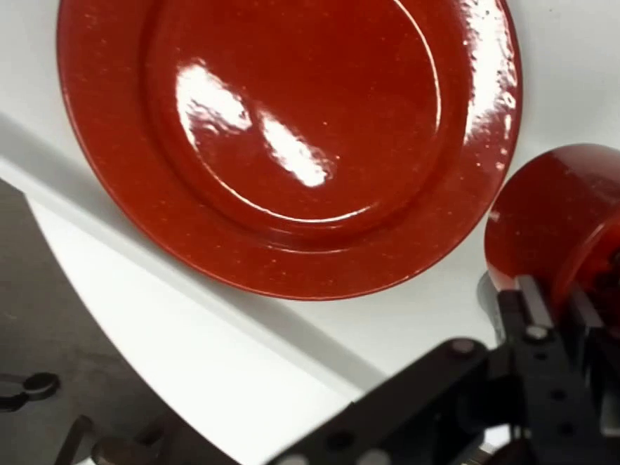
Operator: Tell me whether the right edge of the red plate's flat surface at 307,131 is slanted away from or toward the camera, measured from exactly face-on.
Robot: toward
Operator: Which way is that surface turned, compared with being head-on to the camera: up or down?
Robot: down
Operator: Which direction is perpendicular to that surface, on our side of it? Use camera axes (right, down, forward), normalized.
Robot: x=-0.15, y=0.39, z=-0.91
